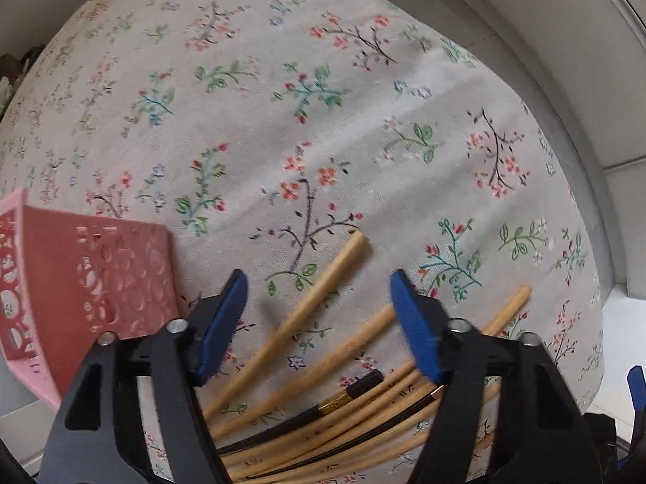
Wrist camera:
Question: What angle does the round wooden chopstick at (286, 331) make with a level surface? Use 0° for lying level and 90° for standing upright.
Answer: 0 deg

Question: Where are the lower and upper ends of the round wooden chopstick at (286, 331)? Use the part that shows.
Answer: (204, 418) and (364, 235)

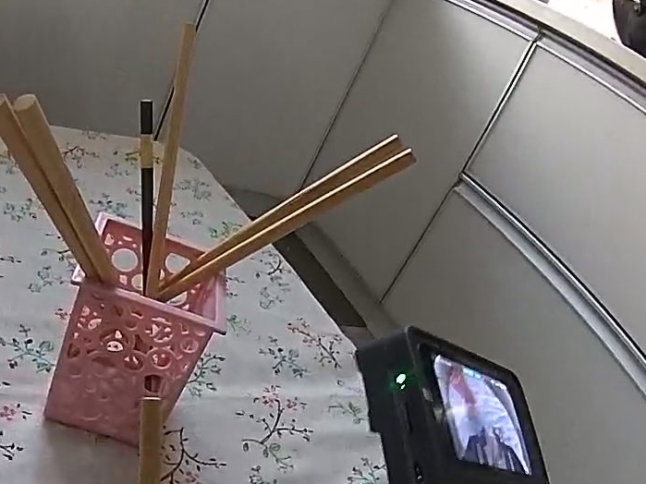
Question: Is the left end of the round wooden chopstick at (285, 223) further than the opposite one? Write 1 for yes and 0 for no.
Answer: 1

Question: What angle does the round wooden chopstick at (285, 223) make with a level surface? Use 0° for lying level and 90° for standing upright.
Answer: 57 deg

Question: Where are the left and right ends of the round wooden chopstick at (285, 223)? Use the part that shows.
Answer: (157, 294) and (413, 156)

